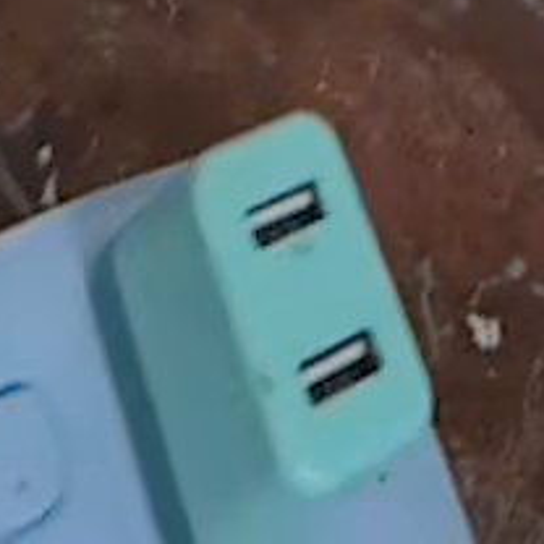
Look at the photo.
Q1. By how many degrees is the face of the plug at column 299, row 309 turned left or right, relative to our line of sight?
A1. right by 25 degrees

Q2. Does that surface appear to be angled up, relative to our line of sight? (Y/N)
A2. Y

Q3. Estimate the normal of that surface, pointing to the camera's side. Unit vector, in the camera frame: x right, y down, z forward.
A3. x=0.40, y=-0.25, z=-0.88

